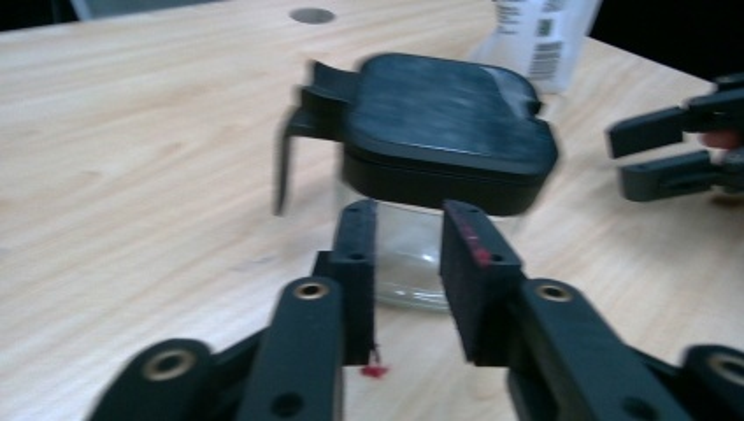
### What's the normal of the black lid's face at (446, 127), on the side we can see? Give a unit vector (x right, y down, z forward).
x=0.08, y=-0.67, z=-0.74

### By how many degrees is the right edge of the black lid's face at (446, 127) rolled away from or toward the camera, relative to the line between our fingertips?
5° away

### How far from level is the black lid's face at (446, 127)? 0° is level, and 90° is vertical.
2°

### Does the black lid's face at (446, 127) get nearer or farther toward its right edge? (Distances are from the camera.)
Farther

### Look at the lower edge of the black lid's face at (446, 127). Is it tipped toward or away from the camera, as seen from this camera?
Toward

